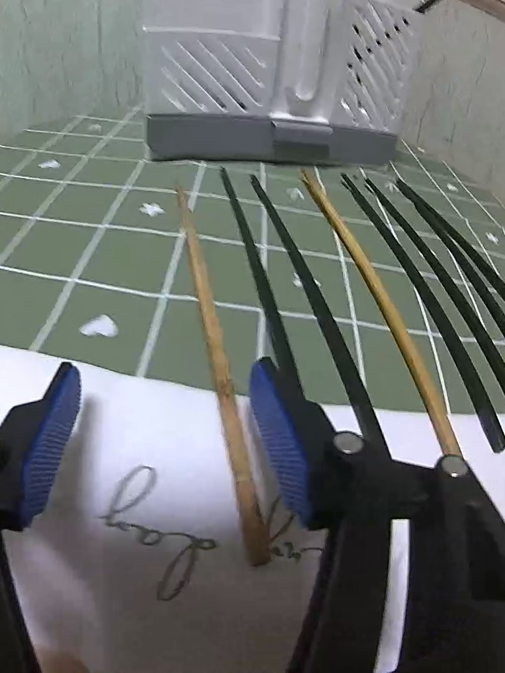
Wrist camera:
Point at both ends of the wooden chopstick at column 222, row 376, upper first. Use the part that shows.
column 179, row 185 and column 258, row 565
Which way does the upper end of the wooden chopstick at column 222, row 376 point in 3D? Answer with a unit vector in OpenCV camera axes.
(-0.24, -0.77, 0.59)
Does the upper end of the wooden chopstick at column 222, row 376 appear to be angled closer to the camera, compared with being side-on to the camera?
No
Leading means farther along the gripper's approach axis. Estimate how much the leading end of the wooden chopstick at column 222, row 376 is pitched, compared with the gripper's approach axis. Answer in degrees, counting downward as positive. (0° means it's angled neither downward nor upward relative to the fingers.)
-27
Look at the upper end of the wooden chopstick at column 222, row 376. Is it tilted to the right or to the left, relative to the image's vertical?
Left
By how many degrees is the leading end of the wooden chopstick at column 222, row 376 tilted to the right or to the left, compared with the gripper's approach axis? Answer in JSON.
{"direction": "left", "degrees": 5}
